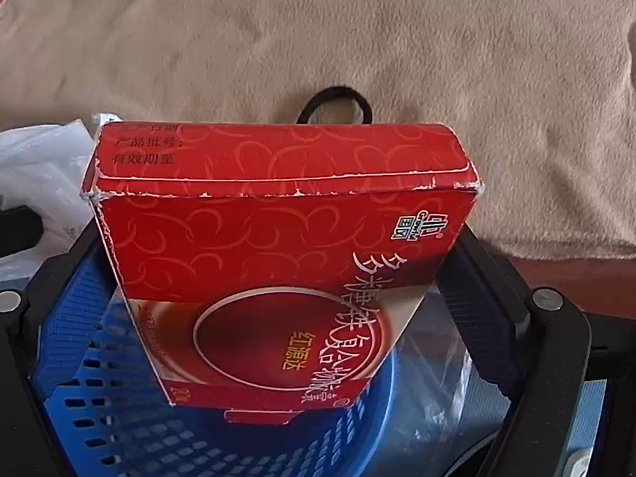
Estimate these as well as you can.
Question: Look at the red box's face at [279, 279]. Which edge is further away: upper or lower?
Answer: Lower

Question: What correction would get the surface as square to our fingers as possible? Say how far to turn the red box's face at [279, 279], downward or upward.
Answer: Turn it 13° up

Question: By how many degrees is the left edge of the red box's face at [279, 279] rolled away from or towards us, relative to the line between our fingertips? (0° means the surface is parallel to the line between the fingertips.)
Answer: 3° towards

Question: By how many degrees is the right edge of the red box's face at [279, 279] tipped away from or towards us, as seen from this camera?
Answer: 5° away

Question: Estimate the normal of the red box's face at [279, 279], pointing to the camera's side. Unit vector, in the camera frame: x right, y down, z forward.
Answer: x=0.13, y=0.73, z=-0.67

